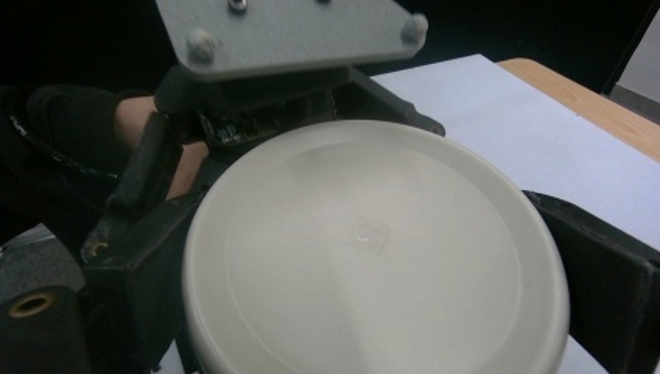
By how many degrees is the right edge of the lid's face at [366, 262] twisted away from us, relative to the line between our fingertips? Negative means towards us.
1
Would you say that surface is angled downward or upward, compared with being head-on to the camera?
up
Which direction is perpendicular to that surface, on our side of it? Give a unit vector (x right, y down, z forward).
x=0.02, y=-0.61, z=-0.79
